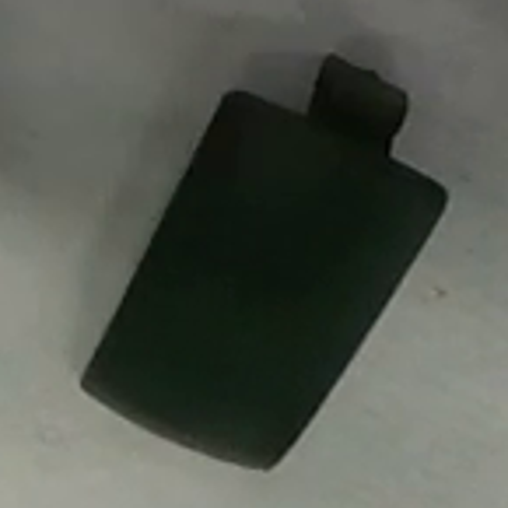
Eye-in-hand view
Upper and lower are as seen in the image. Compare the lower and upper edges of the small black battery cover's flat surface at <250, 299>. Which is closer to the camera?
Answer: Upper
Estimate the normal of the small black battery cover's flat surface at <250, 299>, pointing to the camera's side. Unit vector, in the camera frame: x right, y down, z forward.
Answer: x=-0.25, y=0.63, z=-0.73
